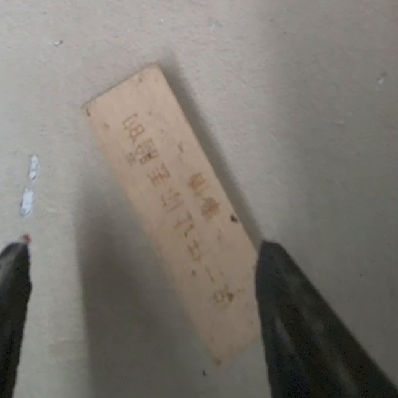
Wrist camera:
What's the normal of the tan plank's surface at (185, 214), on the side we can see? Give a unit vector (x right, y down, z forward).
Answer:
(0.22, 0.26, -0.94)
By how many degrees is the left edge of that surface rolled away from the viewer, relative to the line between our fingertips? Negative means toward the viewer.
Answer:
-5
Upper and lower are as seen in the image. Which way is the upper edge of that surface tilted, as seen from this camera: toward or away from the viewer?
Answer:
Toward
